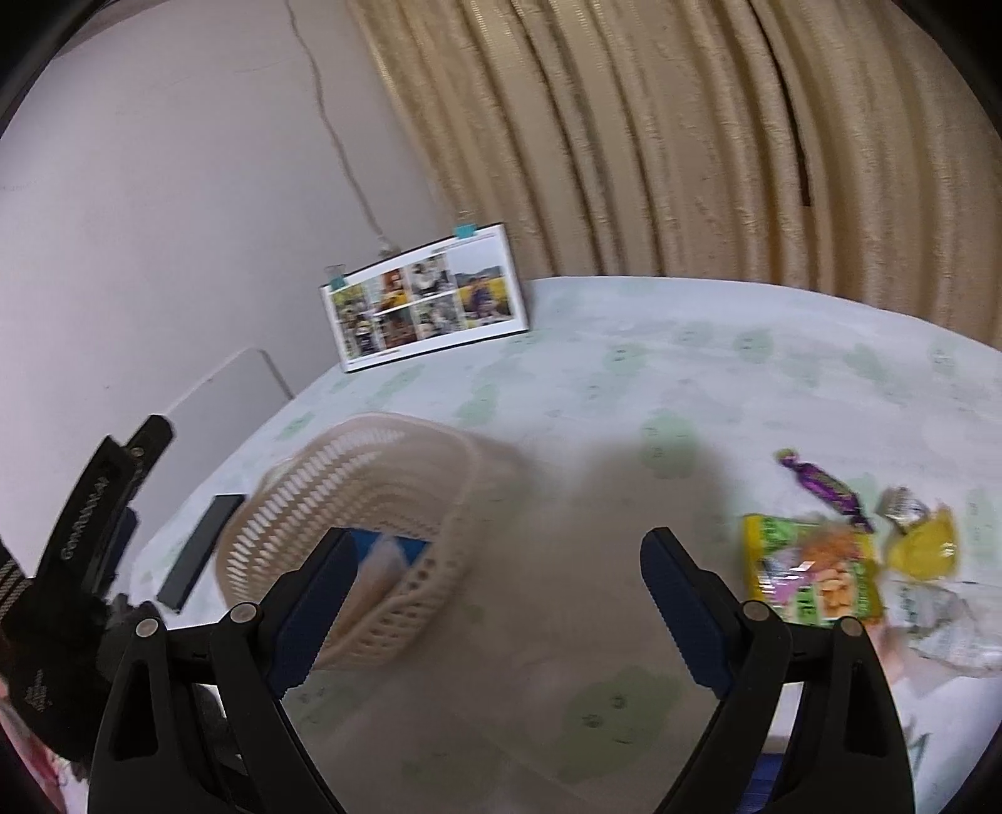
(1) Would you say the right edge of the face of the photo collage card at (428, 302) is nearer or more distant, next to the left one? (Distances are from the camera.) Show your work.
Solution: Normal (right, down, forward): x=-0.24, y=0.35, z=-0.91
Result: nearer
